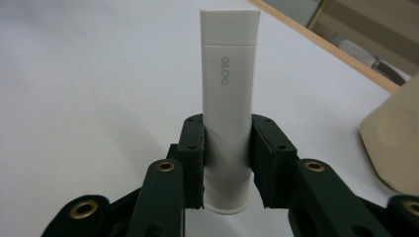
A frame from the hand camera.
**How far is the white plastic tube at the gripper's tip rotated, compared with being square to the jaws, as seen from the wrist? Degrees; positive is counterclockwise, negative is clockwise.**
2

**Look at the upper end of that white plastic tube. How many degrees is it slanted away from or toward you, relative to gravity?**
25 degrees away from me

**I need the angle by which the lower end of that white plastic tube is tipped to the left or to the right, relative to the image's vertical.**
0 degrees

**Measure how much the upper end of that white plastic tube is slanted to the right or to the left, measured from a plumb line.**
24 degrees to the left

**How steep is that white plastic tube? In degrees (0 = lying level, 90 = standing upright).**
57 degrees

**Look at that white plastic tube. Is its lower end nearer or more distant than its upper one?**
more distant

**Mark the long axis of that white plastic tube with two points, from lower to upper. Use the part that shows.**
(226,213) and (227,9)

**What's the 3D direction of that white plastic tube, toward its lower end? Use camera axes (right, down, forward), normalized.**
[0.02, 0.95, 0.33]

